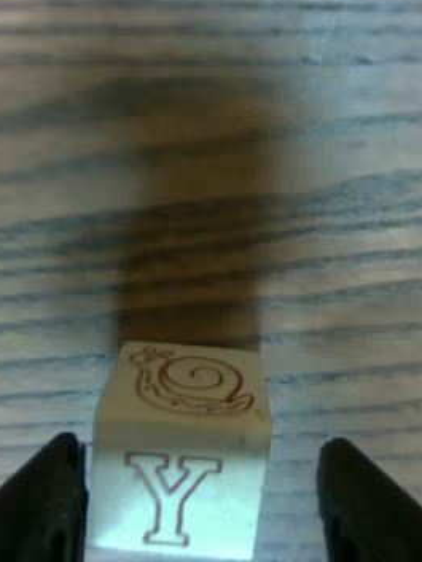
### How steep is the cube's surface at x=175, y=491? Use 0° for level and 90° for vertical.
10 degrees

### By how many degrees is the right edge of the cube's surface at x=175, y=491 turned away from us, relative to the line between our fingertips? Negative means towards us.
-1

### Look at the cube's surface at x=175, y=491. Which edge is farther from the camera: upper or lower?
Lower

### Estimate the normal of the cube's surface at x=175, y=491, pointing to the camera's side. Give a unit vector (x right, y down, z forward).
(-0.04, 0.13, -0.99)

